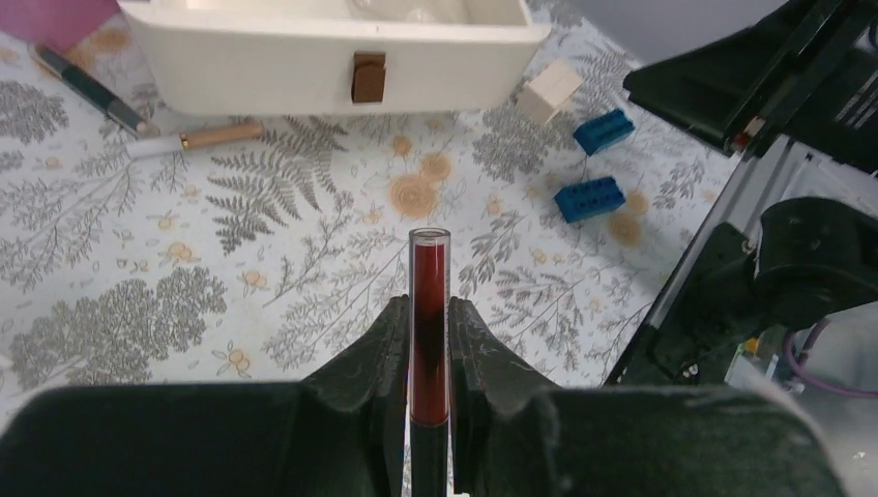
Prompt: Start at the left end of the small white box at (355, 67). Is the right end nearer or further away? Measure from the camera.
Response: further away

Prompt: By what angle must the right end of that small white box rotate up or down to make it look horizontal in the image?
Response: turn it 1° down

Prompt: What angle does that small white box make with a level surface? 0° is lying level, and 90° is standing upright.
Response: 1°

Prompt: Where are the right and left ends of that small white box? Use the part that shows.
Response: (547, 65) and (137, 72)

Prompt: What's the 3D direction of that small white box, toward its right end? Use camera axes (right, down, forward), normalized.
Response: (0.95, -0.14, 0.30)

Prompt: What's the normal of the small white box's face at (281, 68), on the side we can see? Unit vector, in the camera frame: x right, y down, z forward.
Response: (0.19, 0.93, -0.32)

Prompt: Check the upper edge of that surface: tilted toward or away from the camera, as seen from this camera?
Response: toward the camera

